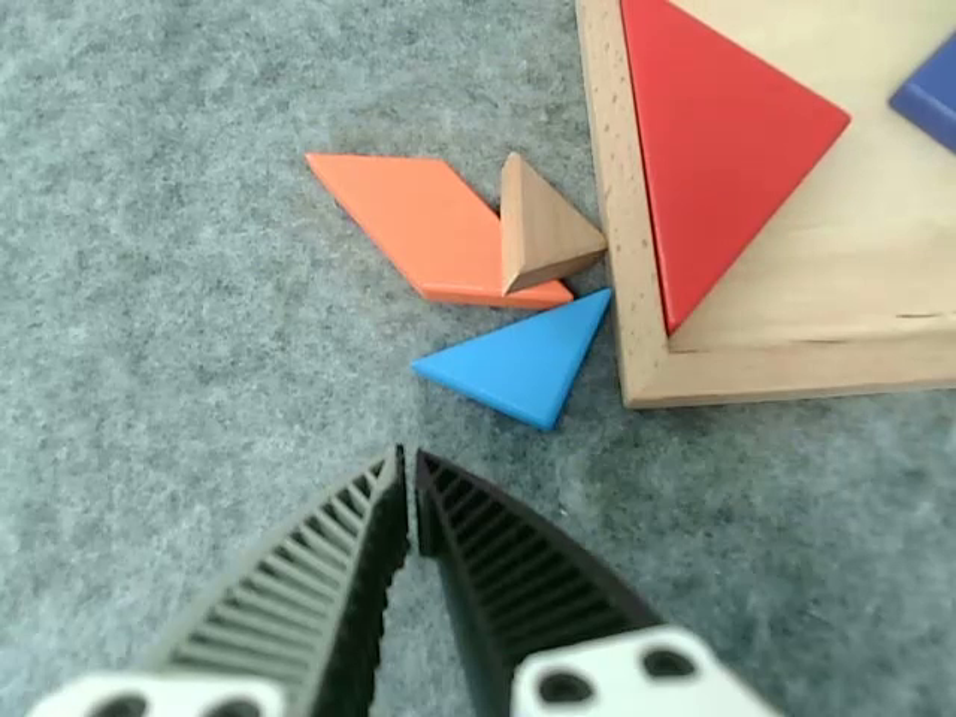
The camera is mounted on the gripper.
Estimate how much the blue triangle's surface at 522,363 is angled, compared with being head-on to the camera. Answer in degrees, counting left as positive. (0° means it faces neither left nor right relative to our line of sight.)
0
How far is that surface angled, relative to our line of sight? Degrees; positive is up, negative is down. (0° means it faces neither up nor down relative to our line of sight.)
16
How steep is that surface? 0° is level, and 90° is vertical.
2 degrees.
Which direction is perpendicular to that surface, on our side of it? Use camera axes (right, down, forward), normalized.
[-0.07, -0.28, -0.96]
